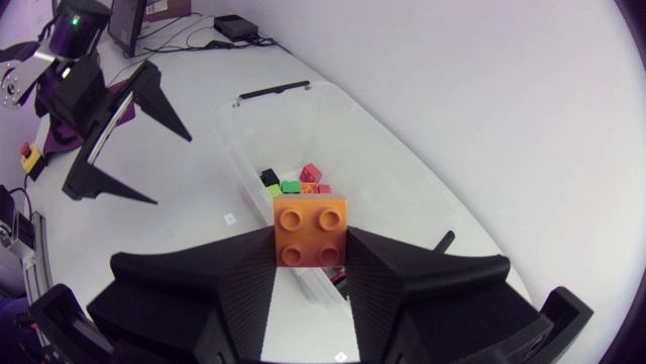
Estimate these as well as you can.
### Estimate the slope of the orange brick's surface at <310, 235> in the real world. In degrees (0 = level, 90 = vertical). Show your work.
Normal (right, down, forward): [0.06, 0.00, -1.00]
Up: [0.24, -0.57, -0.79]
Result: 37°

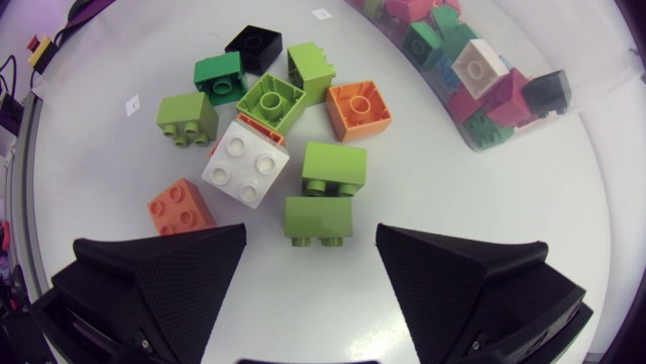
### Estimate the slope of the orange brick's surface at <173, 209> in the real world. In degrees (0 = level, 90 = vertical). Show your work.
Normal (right, down, forward): [0.10, -0.26, -0.96]
Up: [0.10, -0.24, -0.97]
Result: 1°

